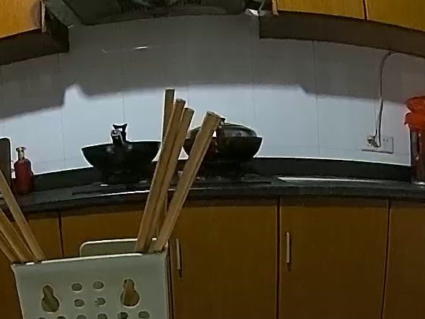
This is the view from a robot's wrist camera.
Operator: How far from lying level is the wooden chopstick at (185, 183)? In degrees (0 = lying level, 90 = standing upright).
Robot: 62°
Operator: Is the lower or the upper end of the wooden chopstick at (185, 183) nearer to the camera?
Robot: Upper
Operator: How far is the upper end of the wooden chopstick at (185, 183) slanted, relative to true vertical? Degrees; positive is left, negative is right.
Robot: -24
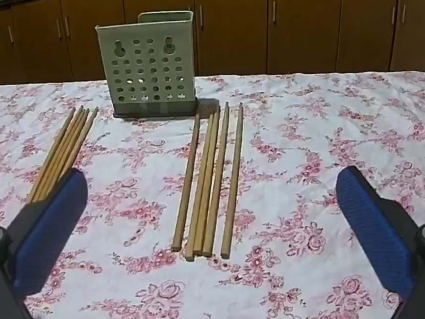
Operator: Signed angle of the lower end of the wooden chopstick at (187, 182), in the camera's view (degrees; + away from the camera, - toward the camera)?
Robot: -49
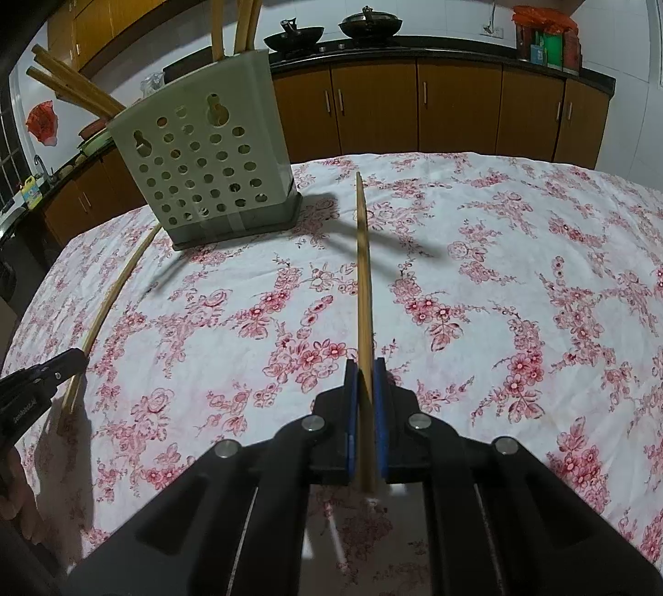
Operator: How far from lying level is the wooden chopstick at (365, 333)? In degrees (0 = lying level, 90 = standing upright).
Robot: 1°
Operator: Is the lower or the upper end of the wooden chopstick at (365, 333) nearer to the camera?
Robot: Lower
